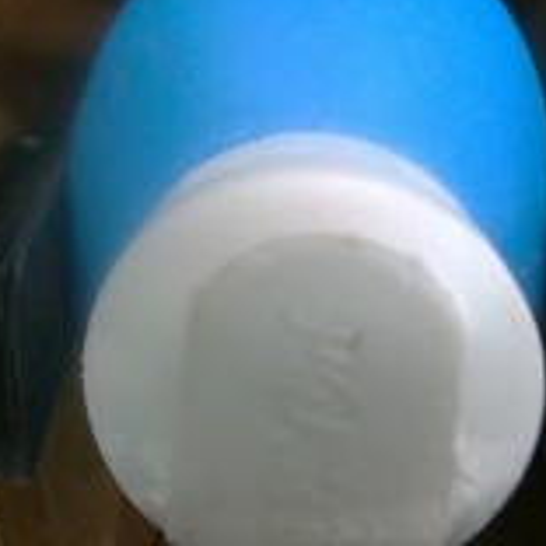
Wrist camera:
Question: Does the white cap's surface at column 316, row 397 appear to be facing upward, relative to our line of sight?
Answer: No

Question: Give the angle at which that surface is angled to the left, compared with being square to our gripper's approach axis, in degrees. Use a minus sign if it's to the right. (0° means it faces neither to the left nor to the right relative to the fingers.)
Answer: 5

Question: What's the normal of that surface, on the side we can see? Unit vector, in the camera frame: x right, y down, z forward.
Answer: [-0.01, 0.33, -0.94]

